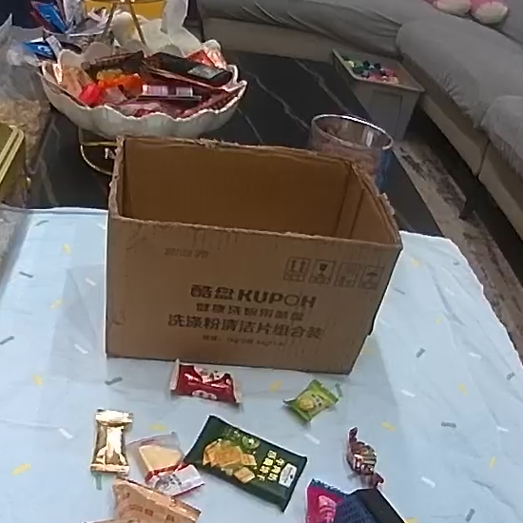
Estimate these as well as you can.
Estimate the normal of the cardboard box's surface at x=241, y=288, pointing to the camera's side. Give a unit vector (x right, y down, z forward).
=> (0.09, 0.62, -0.78)
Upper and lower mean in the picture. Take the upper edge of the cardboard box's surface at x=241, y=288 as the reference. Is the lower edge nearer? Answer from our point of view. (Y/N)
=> N
